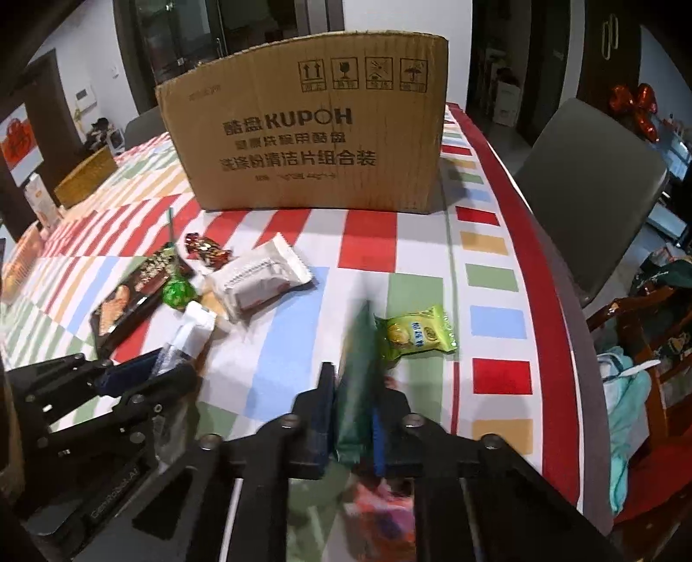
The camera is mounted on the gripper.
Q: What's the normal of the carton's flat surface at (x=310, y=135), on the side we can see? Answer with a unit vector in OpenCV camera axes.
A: [-0.18, 0.80, -0.58]
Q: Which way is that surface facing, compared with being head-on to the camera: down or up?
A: down
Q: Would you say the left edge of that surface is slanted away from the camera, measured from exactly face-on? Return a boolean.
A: true
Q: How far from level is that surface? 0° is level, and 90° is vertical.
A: 88 degrees
